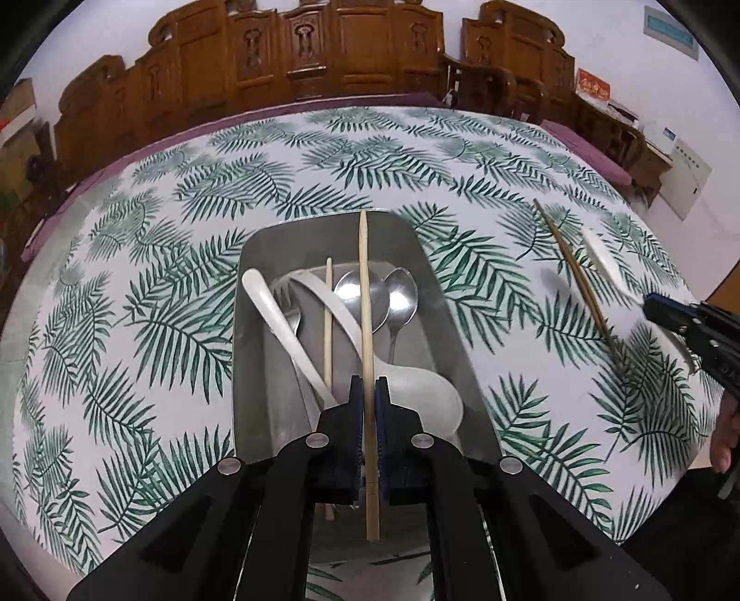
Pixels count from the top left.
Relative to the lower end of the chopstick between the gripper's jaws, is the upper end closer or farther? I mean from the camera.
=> farther
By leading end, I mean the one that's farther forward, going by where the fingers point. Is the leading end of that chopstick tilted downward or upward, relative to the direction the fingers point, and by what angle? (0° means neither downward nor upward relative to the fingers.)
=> up by 46°
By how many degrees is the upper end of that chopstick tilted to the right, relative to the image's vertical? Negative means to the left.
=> -2
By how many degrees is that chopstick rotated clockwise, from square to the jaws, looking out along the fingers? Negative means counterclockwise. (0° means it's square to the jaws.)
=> -3
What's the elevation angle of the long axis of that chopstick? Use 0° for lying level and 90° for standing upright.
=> 4°
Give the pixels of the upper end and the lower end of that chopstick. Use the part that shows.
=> (362,210) and (375,541)
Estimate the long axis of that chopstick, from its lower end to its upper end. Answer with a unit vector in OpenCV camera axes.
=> [-0.04, -0.85, 0.52]
